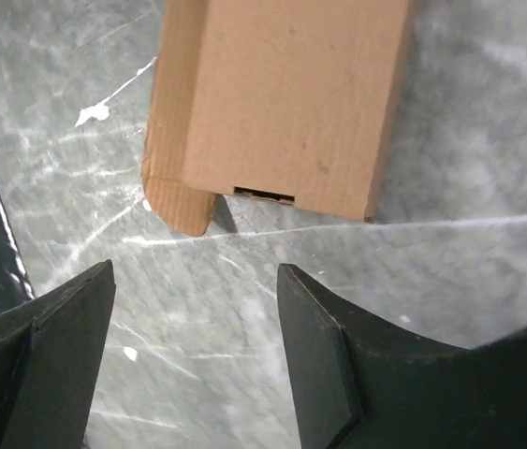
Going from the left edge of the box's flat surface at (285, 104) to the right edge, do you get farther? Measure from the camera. No
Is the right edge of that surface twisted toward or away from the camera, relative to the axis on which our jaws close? Toward the camera
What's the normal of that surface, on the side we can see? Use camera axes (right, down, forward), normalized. x=-0.33, y=0.01, z=-0.94
